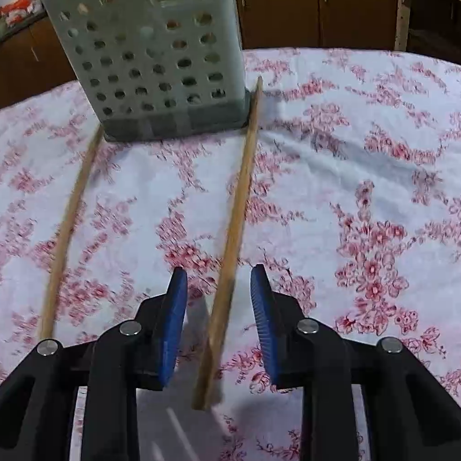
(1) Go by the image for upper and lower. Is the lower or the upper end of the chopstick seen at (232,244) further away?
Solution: Upper
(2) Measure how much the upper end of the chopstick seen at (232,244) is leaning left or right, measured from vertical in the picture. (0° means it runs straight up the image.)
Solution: 10 deg right
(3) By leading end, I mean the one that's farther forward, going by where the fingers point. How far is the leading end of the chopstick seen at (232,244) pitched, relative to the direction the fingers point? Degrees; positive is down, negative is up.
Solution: -39
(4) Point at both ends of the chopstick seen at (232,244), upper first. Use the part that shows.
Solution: (260,77) and (199,409)
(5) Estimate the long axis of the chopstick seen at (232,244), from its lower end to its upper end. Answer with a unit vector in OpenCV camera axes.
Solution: (0.16, -0.84, 0.51)
